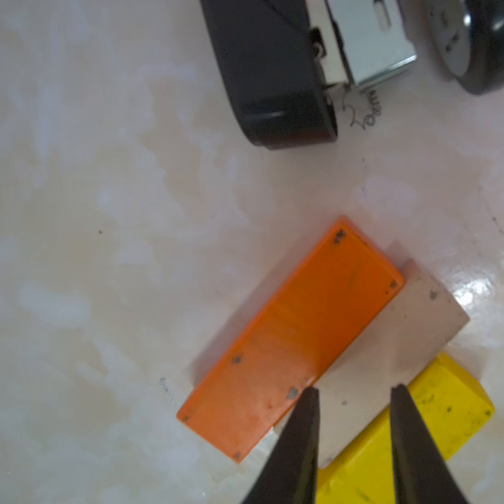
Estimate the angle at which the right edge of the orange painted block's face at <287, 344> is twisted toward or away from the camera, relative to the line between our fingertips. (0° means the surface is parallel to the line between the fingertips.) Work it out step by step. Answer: Normal (right, down, forward): x=-0.28, y=0.26, z=-0.92
Line between the fingertips: x=0.95, y=0.02, z=-0.30
Result: 1° away.
